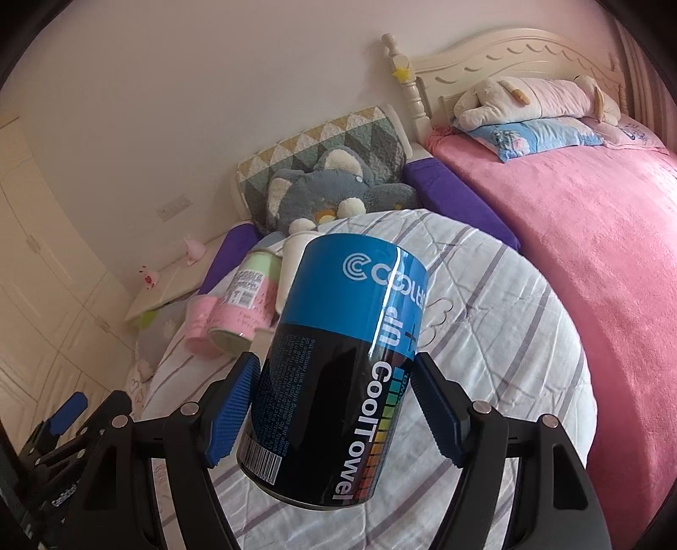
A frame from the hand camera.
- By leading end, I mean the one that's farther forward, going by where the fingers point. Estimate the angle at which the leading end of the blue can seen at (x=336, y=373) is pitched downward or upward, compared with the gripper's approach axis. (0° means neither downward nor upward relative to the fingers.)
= up by 56 deg
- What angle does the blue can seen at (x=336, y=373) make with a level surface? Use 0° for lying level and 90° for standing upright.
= 17 deg
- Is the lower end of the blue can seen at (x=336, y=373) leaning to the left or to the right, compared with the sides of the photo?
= left
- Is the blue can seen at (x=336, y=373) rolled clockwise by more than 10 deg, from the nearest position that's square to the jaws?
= yes
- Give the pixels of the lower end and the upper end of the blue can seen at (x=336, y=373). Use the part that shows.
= (x=295, y=504) and (x=373, y=237)
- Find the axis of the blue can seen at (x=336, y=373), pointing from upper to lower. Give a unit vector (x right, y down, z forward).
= x=-0.27, y=0.89, z=-0.37
